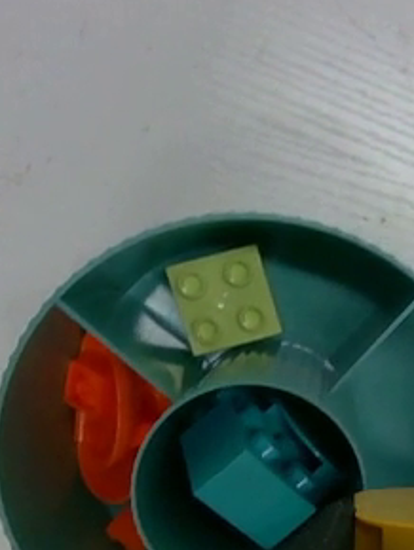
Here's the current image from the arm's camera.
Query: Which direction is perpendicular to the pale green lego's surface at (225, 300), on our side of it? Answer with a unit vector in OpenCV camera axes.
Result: [-0.18, 0.06, -0.98]
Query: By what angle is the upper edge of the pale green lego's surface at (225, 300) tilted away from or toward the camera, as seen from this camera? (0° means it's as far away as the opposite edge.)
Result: toward by 5°
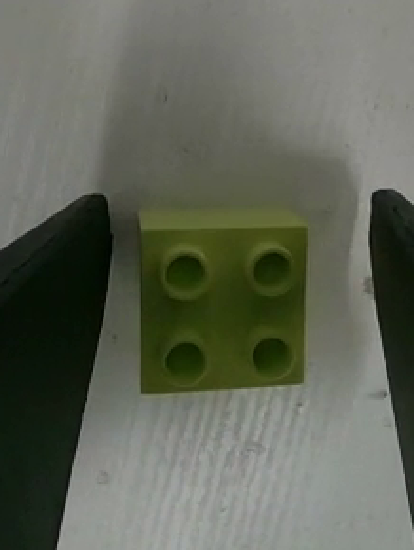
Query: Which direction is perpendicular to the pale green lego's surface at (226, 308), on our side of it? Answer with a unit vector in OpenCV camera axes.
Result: [0.07, 0.28, -0.96]
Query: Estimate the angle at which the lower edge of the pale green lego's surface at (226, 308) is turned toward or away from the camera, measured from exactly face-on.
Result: away by 19°
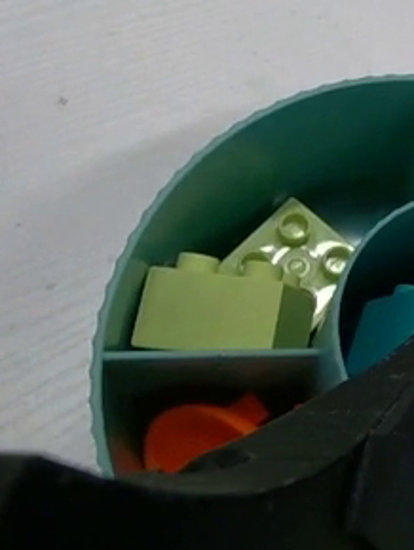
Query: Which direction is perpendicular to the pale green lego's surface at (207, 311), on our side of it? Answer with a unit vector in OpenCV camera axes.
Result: [-0.10, -0.47, -0.88]
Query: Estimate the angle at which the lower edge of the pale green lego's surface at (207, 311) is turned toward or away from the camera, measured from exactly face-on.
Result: toward by 26°
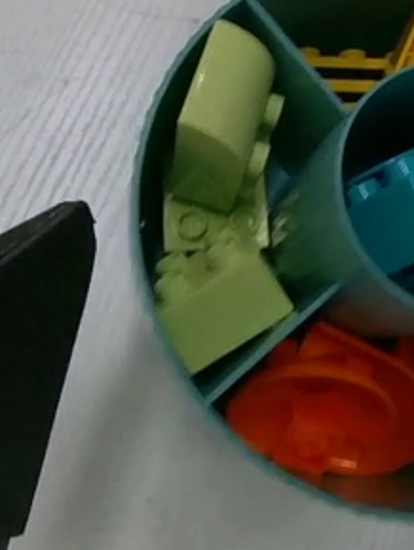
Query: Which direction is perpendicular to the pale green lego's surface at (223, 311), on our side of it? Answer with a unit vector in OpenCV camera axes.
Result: [-0.14, -0.17, -0.98]
